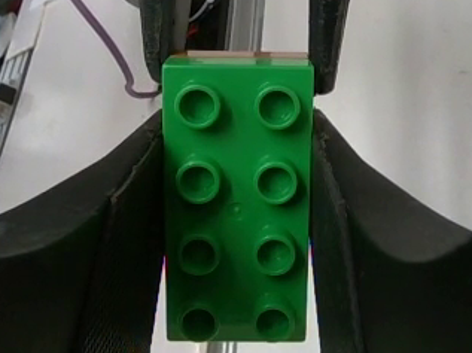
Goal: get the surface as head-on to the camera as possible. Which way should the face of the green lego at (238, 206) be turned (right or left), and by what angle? Turn it 3° right.
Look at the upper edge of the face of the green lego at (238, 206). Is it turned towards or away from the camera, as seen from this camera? Towards the camera.
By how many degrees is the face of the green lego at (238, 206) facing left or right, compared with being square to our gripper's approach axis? 0°.
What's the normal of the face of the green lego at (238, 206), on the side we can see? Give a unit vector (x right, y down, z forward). (-0.06, 0.32, -0.95)
